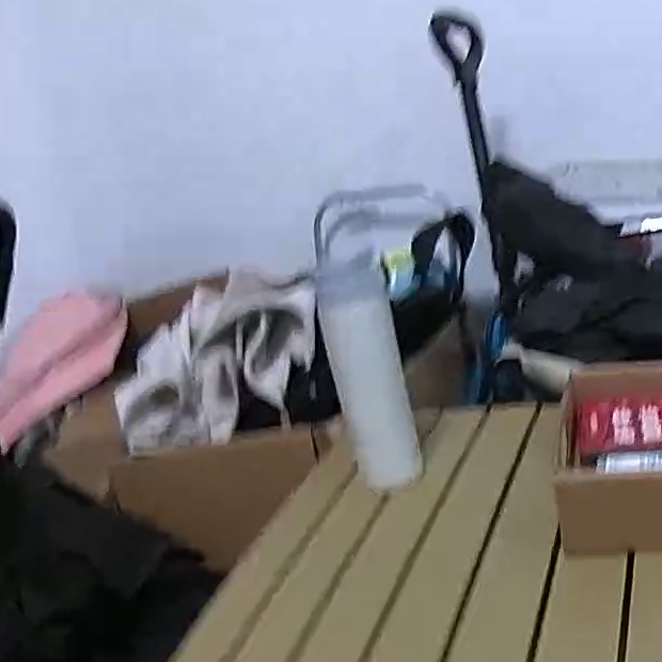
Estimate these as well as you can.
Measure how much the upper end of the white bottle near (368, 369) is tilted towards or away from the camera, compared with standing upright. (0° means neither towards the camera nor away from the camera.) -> 0°
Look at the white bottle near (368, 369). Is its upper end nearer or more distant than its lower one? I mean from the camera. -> nearer
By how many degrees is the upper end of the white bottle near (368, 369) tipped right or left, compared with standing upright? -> right by 1°
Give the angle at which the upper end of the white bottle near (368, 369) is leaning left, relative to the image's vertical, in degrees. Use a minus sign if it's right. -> 12
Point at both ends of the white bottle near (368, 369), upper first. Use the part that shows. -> (346, 251) and (395, 488)
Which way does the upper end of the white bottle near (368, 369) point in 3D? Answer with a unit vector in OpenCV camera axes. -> x=-0.23, y=-0.94, z=-0.25
